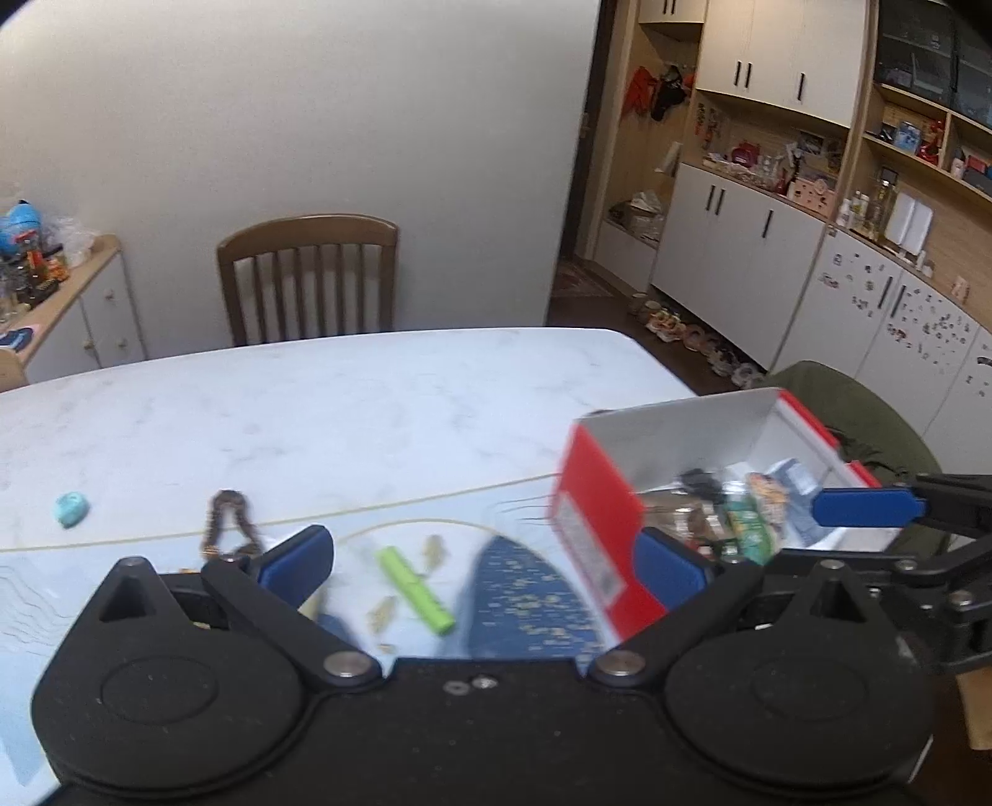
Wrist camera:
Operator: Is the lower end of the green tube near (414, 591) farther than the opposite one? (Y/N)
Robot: N
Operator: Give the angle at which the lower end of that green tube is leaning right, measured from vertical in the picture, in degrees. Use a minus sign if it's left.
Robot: 38
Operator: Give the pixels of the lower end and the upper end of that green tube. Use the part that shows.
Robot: (448, 632) and (382, 548)
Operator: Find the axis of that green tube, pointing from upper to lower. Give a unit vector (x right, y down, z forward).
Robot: [0.65, 0.53, -0.54]
